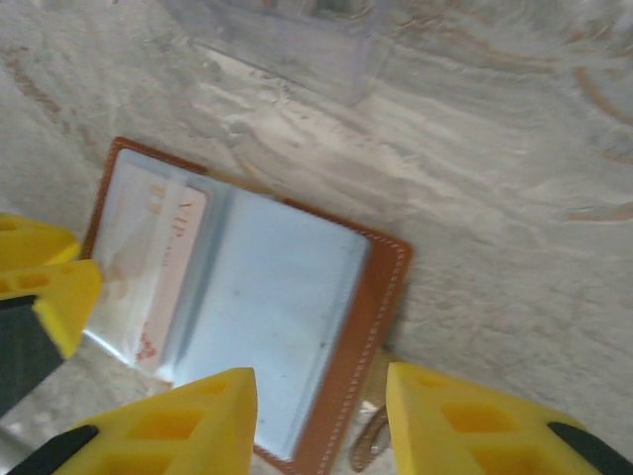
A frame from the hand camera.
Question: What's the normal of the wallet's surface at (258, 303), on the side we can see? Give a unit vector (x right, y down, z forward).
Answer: x=-0.30, y=-0.04, z=-0.95

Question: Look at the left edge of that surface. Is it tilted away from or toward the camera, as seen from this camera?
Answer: Away.

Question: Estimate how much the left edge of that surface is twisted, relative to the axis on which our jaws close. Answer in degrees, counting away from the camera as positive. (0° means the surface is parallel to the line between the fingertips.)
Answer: 17

